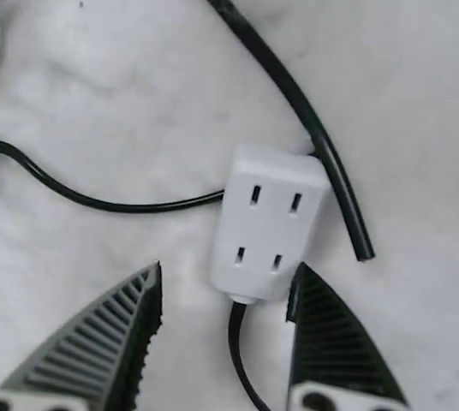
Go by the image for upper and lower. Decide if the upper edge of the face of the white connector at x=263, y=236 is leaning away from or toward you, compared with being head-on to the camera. toward
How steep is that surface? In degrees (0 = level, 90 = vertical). 5 deg
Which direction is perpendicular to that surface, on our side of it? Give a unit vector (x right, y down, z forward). [-0.07, 0.43, -0.90]
